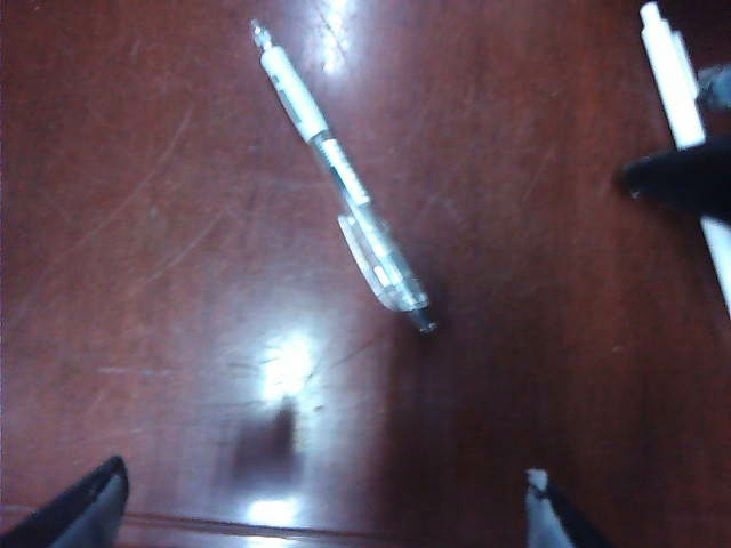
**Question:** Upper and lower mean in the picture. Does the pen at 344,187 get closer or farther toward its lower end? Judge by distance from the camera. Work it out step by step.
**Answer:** Ends: lower 421,336; upper 256,17
Axis, upper to lower (right, down, forward): (0.45, 0.88, -0.13)
Result: Closer

